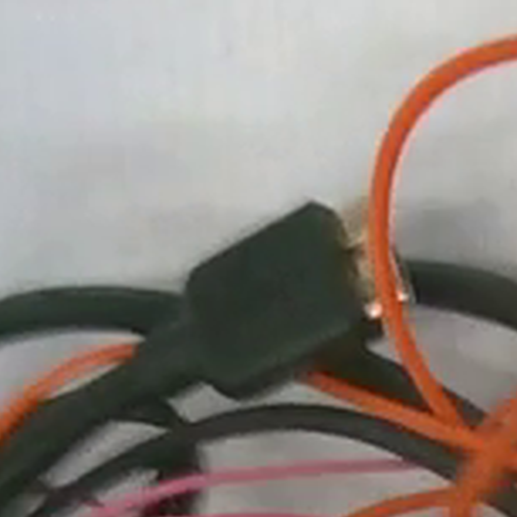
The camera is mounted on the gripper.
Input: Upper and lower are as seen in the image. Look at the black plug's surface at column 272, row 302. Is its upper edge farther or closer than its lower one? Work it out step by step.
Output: Normal (right, down, forward): x=-0.50, y=-0.21, z=-0.84
Result: Farther.
